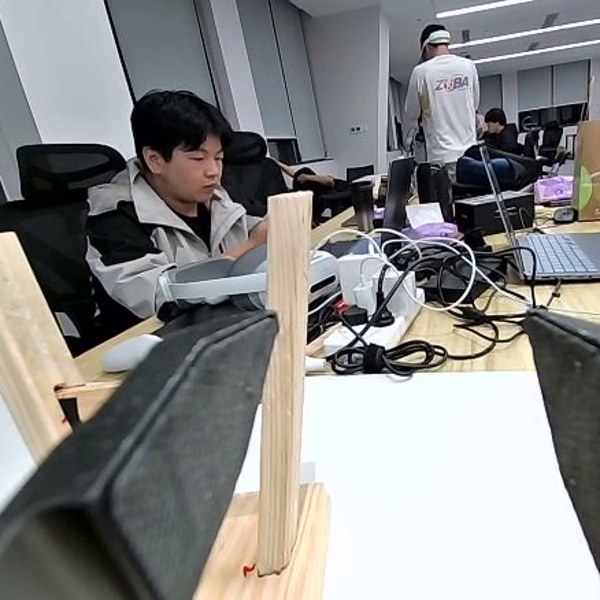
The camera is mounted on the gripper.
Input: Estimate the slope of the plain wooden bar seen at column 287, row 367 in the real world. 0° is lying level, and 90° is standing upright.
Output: 74°
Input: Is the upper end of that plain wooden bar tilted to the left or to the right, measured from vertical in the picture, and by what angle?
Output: 3° to the right
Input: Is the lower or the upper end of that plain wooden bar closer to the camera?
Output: the upper end
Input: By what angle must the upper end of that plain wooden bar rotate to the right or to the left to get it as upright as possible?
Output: turn it 14° to the left
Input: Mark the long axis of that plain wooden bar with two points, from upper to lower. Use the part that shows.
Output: column 295, row 191 and column 278, row 573
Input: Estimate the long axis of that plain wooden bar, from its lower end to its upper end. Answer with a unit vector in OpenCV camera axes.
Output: [0.04, -0.99, -0.15]
